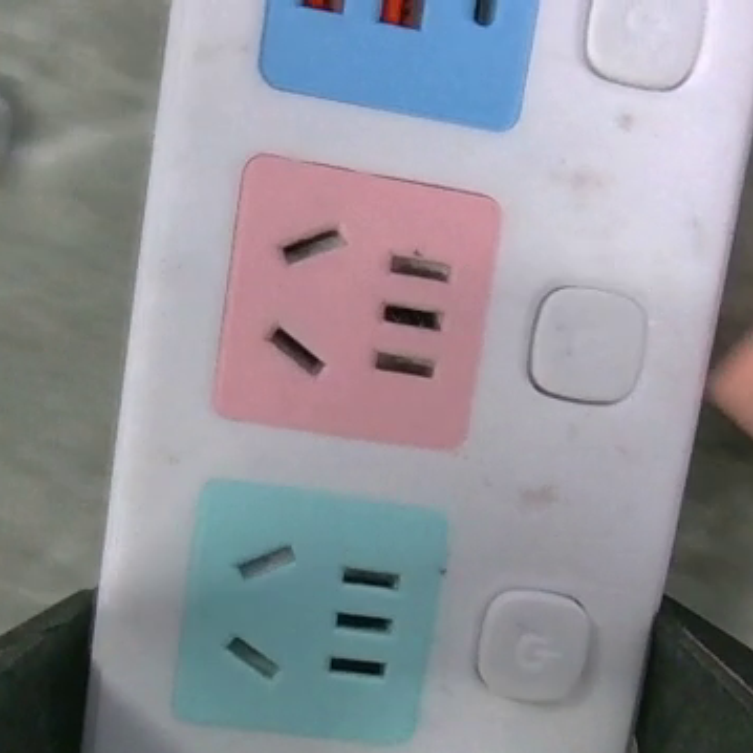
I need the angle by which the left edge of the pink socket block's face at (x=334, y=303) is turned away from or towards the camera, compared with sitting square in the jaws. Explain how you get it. Normal (right, down, forward): (0.03, -0.01, -1.00)
Line between the fingertips: (1.00, 0.00, -0.05)
Result: 4 degrees towards
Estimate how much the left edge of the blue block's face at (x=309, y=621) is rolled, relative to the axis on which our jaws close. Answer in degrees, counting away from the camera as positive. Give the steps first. Normal (right, down, forward): (0.02, -0.02, -1.00)
Line between the fingertips: (1.00, 0.00, -0.05)
Result: -4
